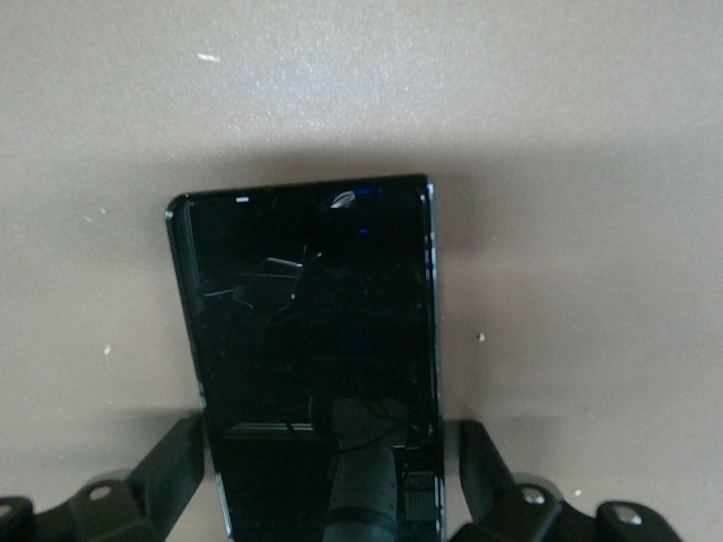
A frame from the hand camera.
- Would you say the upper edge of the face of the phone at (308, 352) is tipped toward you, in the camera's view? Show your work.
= Normal (right, down, forward): x=-0.05, y=0.25, z=-0.97
Result: yes
